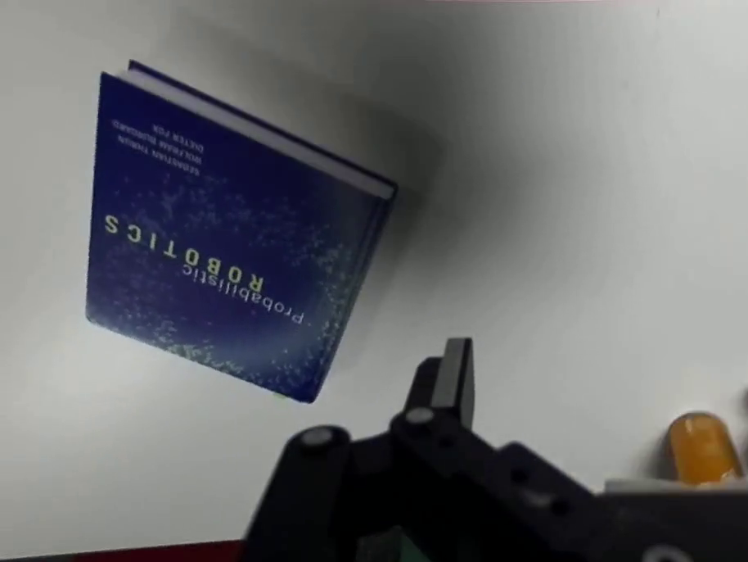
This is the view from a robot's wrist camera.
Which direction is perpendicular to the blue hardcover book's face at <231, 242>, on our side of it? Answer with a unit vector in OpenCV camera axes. (-0.27, 0.50, -0.82)
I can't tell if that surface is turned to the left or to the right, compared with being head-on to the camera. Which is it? Left.
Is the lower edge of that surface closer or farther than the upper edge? Farther.
